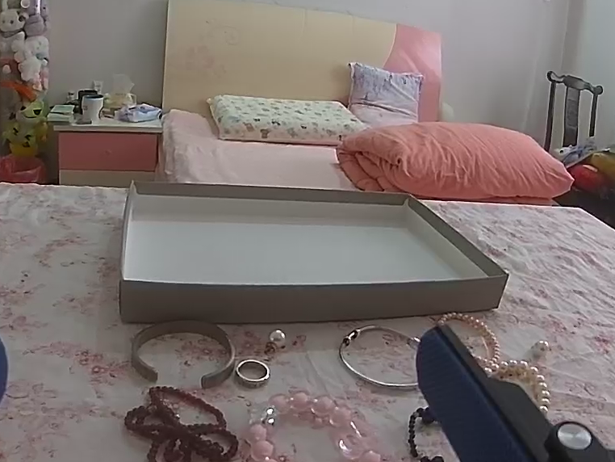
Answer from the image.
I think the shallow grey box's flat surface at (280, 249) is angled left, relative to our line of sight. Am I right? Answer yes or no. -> No.
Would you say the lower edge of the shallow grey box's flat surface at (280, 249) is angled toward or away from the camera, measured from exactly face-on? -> Toward.
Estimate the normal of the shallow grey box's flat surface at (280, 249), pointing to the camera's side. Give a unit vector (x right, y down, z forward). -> x=0.16, y=-0.90, z=-0.41
